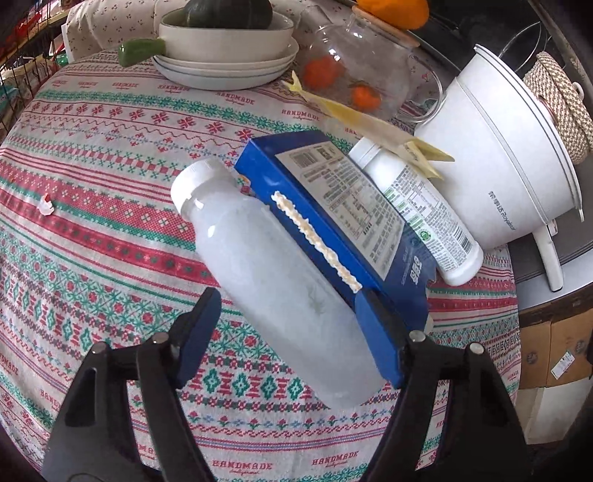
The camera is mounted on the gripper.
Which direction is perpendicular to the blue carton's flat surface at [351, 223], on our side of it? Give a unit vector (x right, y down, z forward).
(0.55, -0.45, -0.70)

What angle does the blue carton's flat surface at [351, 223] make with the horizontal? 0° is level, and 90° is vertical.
19 degrees.

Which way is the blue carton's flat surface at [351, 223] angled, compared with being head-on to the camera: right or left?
Right.

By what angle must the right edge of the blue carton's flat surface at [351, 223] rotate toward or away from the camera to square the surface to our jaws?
Turn it 30 degrees toward the camera.

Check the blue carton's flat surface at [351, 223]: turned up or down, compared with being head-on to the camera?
Up.

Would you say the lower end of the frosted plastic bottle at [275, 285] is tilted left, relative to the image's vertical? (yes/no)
No.

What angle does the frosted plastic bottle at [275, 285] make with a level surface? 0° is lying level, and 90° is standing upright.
4 degrees.

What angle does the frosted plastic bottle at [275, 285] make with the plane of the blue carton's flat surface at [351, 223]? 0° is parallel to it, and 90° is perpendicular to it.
5 degrees.

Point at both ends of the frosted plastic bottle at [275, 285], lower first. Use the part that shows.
[372, 395] and [188, 166]

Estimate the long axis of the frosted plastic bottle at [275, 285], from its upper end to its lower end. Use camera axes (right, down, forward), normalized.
(0.63, 0.76, -0.12)

